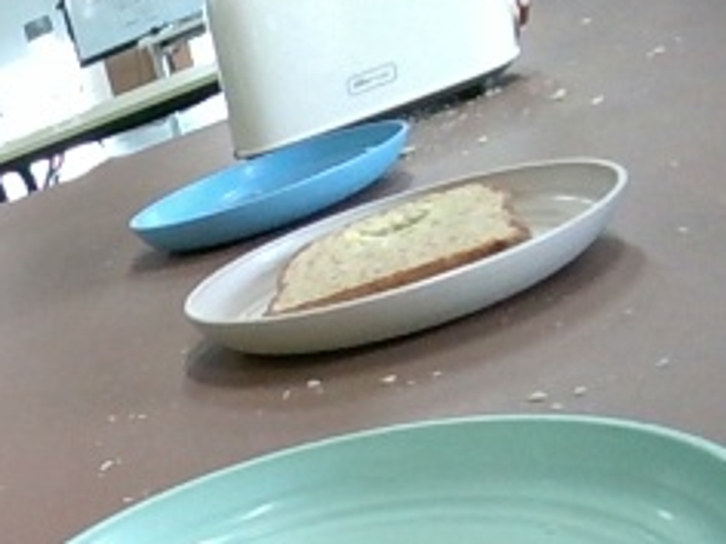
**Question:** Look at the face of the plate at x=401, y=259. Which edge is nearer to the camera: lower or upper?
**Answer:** The lower edge.

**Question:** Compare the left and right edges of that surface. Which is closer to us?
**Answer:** The right edge.

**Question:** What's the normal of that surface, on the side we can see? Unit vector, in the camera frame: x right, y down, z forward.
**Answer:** (-0.27, -0.93, -0.24)

